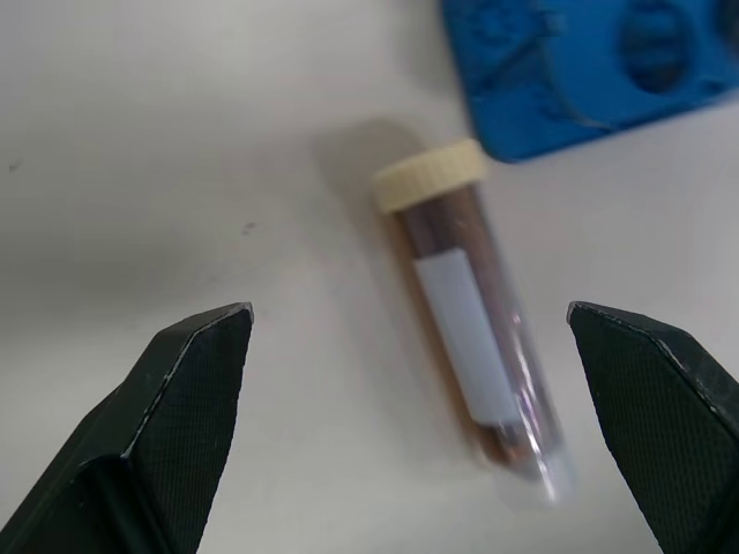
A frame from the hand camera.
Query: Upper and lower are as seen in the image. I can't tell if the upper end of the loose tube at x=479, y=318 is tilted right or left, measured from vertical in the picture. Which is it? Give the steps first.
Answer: Ends: upper x=421, y=154; lower x=542, y=502
Result: Left
